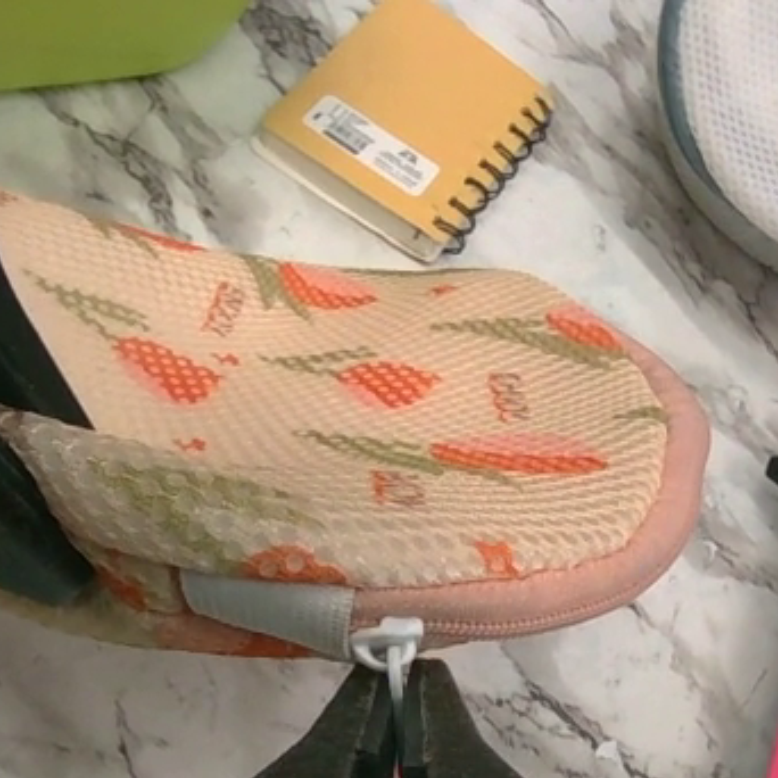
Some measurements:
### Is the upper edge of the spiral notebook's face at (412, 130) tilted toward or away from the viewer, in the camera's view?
away

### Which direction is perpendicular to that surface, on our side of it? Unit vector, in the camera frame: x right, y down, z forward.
x=0.24, y=-0.50, z=-0.83

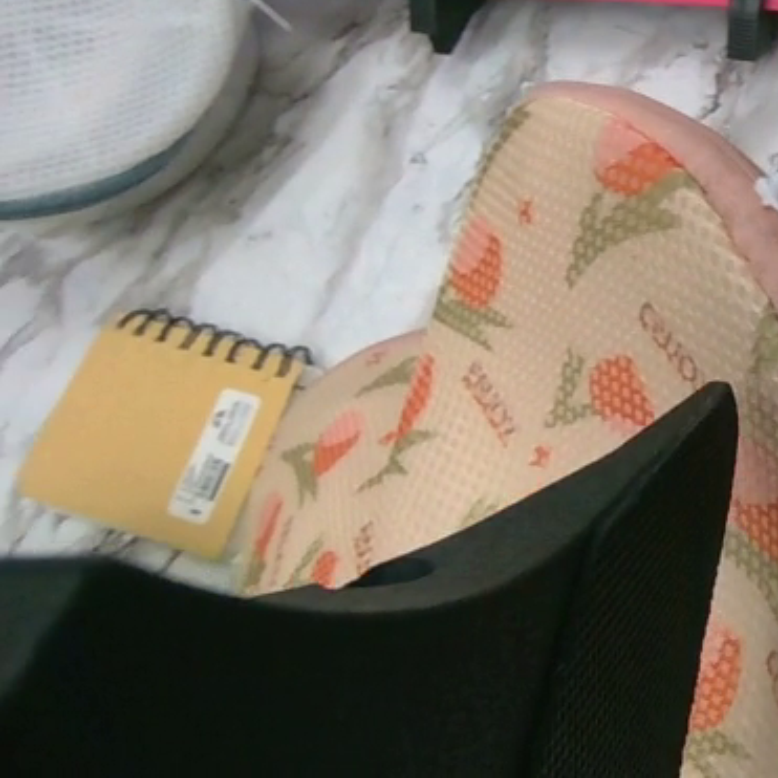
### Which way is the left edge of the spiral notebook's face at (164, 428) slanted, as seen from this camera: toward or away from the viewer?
away

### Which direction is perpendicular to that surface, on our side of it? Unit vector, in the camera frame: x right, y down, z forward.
x=-0.59, y=-0.21, z=-0.78

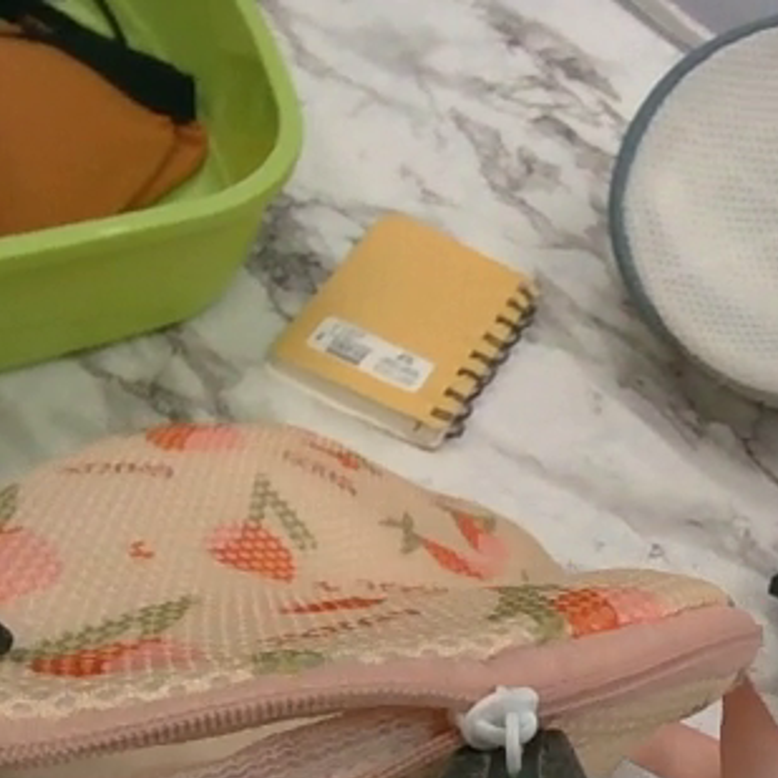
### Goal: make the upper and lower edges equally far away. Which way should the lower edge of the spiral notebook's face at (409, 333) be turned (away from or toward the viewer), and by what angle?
turn it away from the viewer by 44°

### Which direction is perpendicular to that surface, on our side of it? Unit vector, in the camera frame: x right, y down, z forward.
x=0.08, y=-0.66, z=-0.75

